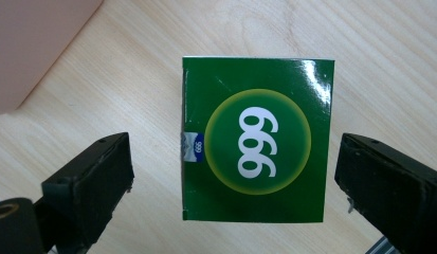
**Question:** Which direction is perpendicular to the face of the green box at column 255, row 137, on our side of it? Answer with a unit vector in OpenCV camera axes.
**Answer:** (0.00, 0.11, -0.99)

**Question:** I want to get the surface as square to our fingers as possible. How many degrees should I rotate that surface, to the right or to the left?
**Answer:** Turn it 2 deg to the right

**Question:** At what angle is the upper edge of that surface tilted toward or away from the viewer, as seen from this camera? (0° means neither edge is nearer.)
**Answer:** 9 deg toward the viewer

